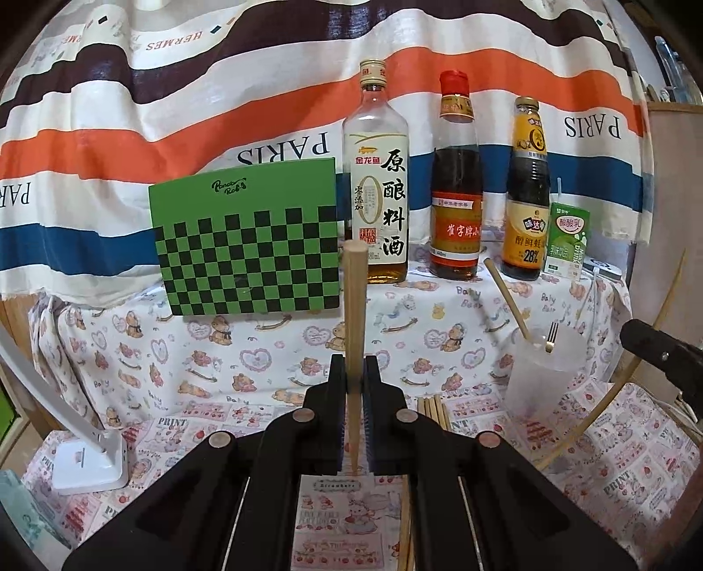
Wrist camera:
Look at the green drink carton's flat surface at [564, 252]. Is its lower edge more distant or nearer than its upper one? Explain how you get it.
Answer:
Normal (right, down, forward): [-0.64, 0.26, -0.72]
Result: more distant
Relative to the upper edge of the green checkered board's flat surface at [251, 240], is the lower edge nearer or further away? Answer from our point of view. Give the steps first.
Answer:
Normal (right, down, forward): [0.10, 0.39, -0.92]
Result: further away
